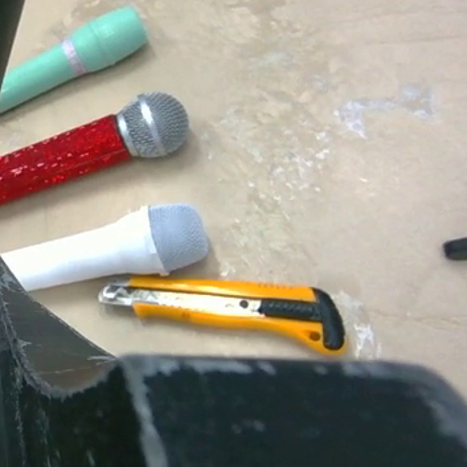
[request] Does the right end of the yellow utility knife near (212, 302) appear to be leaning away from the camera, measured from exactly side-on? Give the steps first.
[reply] Ends: right (346, 317); left (99, 290)
Axis, left to right (right, down, forward): (0.99, 0.02, -0.17)
Result: no
